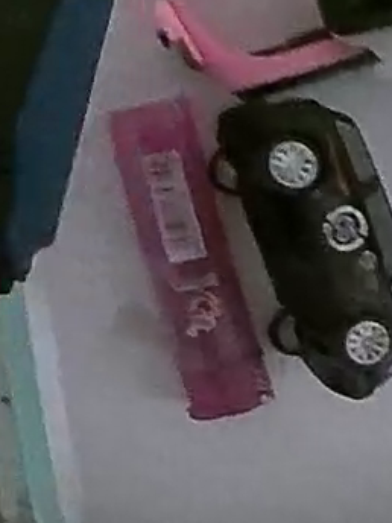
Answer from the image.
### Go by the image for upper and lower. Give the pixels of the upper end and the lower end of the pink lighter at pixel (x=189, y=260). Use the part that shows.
(x=142, y=104) and (x=241, y=413)

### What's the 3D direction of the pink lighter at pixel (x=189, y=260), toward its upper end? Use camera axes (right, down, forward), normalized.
x=-0.27, y=-0.94, z=-0.20

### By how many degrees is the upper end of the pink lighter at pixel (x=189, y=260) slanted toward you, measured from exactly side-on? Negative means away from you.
12

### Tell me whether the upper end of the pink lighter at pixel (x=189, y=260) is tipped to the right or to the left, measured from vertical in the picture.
left

